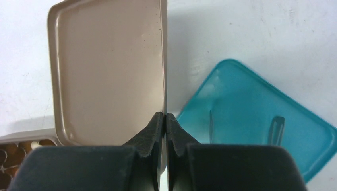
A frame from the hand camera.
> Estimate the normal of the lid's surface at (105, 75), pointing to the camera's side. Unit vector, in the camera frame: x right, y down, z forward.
x=-0.41, y=0.09, z=-0.91
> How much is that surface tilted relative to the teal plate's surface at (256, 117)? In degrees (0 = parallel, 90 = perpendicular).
12 degrees.
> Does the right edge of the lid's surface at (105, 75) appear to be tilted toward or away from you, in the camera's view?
Toward.
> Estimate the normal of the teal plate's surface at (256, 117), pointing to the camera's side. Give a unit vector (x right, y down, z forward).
x=-0.21, y=0.09, z=-0.97
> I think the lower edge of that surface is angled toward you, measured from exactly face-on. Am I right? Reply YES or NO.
NO
